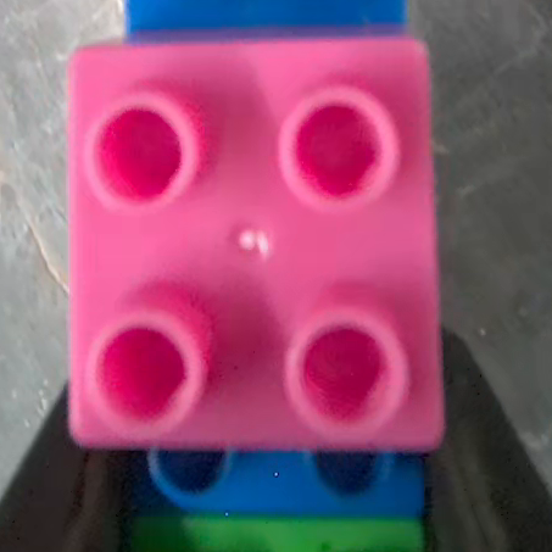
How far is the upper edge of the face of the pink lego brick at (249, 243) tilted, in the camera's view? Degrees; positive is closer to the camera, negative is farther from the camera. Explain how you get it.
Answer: Normal (right, down, forward): x=-0.08, y=0.25, z=-0.96
Result: 13
